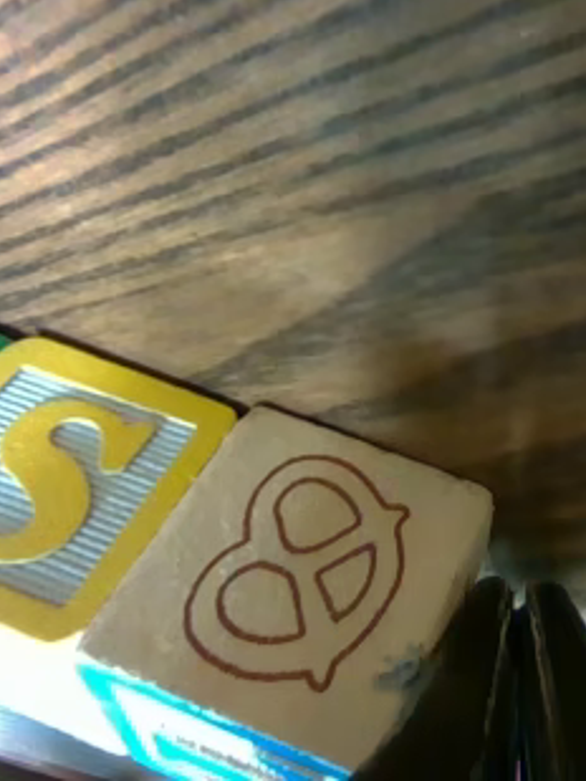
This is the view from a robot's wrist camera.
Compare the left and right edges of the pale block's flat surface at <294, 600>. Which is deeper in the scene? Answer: the left edge
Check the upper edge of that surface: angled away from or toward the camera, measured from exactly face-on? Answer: away from the camera
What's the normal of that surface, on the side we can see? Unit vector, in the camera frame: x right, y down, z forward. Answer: (-0.15, -0.52, -0.84)
